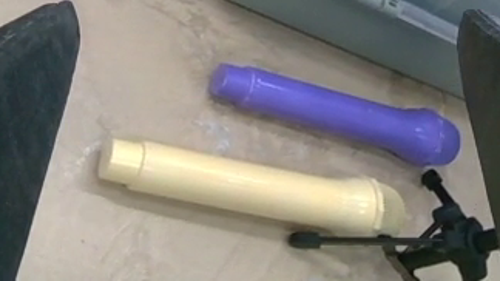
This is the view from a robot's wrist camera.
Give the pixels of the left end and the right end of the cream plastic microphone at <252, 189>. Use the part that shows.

<99, 157> and <406, 221>

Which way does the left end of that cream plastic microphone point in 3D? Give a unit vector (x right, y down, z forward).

[-0.89, -0.21, -0.41]

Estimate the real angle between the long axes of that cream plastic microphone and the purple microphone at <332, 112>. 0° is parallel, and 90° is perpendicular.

2°

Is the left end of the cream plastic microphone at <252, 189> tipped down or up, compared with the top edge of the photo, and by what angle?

12° up

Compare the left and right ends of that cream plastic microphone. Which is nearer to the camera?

Left

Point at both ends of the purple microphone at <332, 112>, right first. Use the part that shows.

<459, 148> and <211, 77>

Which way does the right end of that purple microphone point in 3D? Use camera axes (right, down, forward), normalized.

[0.87, 0.22, 0.44]

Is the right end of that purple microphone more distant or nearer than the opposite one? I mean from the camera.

More distant

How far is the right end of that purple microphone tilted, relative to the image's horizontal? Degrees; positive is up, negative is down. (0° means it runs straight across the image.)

-16

